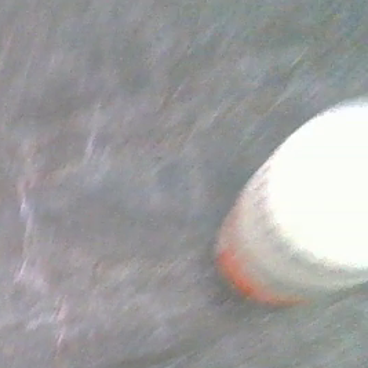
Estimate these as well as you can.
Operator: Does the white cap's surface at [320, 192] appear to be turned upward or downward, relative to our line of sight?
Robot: up
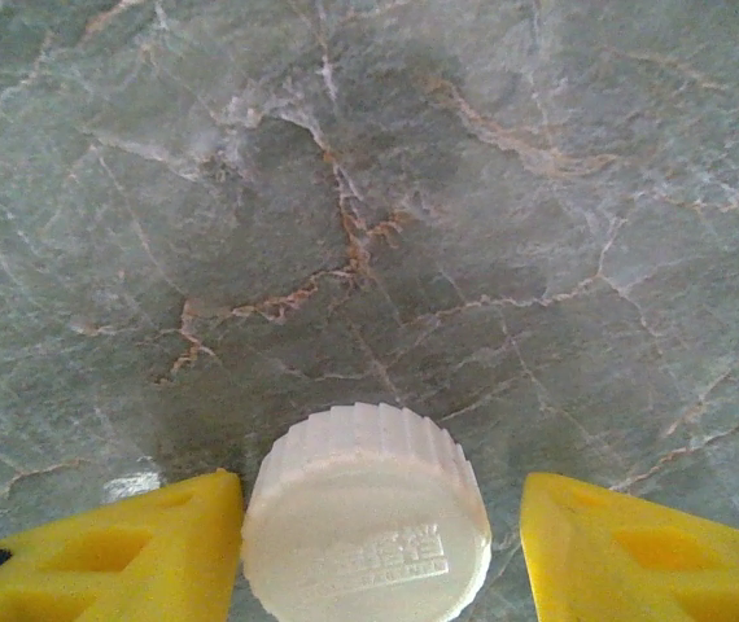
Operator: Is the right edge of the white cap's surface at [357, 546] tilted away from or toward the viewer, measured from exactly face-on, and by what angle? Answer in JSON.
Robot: {"direction": "toward", "degrees": 1}
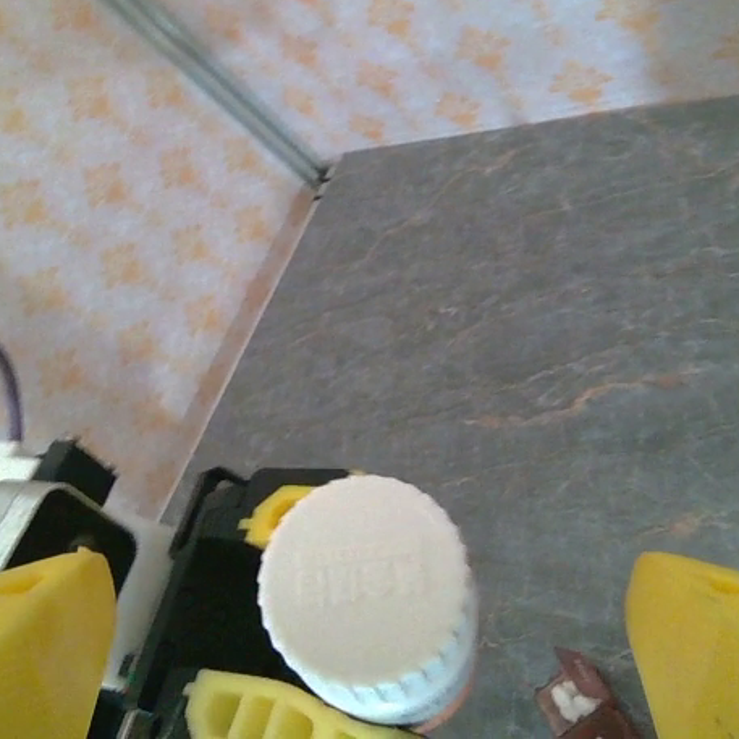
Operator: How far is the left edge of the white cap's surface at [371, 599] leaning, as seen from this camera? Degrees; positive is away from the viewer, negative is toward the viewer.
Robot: 7
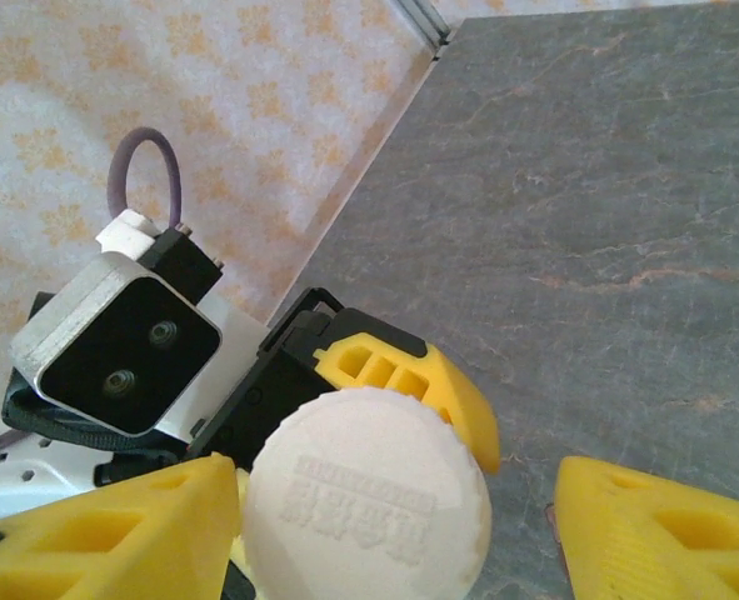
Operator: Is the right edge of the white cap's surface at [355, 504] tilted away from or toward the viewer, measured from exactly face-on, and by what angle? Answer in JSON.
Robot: {"direction": "toward", "degrees": 11}
